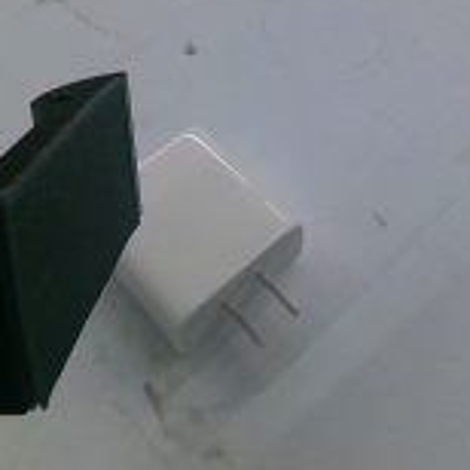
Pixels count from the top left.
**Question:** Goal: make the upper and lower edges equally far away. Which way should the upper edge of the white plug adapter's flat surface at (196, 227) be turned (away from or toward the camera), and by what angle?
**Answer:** Turn it toward the camera by 24 degrees

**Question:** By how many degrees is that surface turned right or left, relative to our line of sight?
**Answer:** Left by 5 degrees

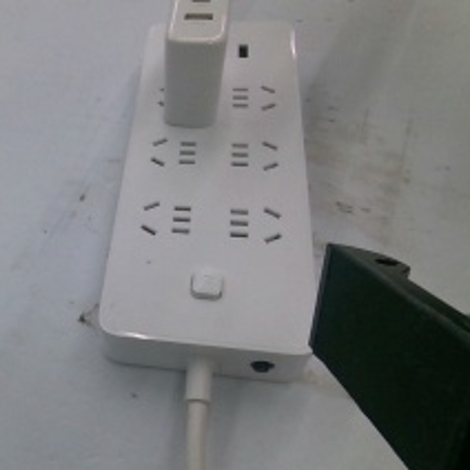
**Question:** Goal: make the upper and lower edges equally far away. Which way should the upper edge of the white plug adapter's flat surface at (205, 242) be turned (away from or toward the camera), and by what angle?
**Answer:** Turn it toward the camera by 35 degrees

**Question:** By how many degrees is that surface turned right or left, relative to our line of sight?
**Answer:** Right by 5 degrees

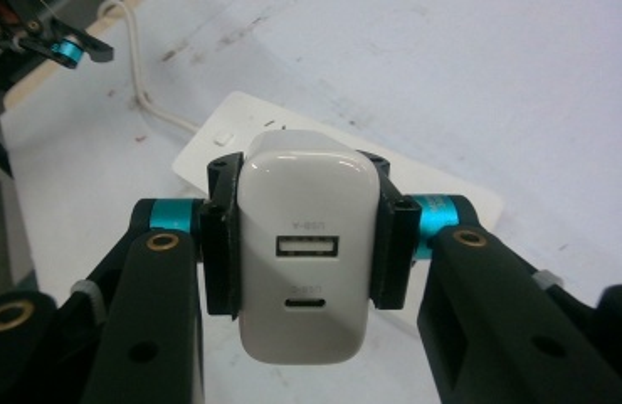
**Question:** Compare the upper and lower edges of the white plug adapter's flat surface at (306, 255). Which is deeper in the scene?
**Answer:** The lower edge

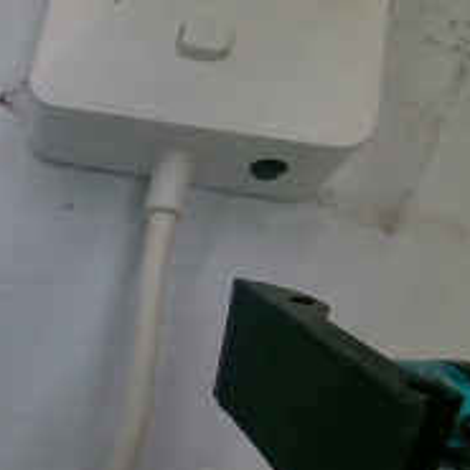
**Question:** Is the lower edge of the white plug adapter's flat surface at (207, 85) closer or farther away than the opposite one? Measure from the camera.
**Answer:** Closer

